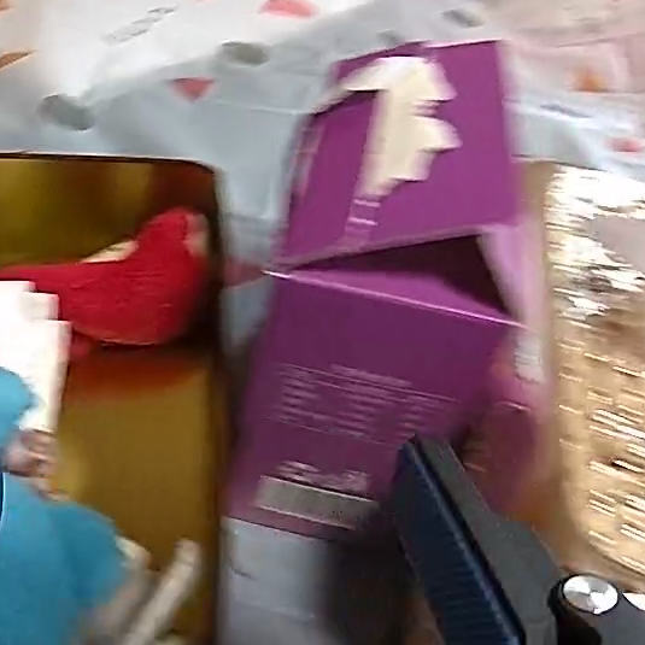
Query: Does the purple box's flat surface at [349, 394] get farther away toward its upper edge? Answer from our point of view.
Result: no
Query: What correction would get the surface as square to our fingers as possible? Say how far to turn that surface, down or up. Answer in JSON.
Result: {"turn": "up", "degrees": 25}
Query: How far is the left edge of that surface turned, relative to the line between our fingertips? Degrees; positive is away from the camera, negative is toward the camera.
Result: 14
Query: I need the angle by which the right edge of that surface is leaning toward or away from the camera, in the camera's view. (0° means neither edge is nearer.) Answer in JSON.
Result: {"direction": "toward", "degrees": 9}
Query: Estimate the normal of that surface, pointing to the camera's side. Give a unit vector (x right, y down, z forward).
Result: (-0.12, 0.70, -0.70)
